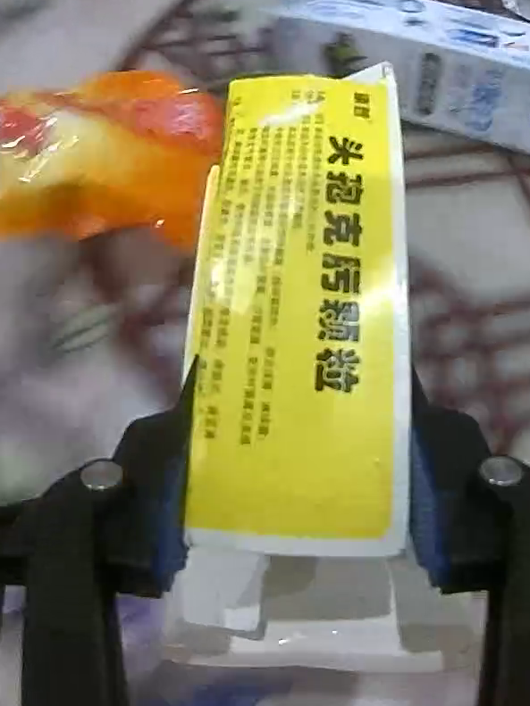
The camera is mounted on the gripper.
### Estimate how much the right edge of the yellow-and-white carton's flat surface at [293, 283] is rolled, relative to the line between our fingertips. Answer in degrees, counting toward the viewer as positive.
2

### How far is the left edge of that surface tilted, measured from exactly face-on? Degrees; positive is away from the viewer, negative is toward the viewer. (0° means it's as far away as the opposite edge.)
2

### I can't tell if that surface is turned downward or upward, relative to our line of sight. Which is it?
Up

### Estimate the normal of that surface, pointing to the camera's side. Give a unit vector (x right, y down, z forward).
(-0.08, -0.31, -0.95)

